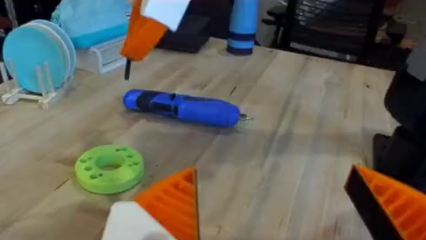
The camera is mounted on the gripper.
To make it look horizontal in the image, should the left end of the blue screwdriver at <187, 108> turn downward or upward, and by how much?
turn it 9 deg downward
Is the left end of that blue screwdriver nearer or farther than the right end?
farther
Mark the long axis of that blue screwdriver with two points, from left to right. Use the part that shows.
<123, 98> and <249, 119>
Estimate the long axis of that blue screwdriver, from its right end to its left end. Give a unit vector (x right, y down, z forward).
x=-0.97, y=-0.17, z=0.19
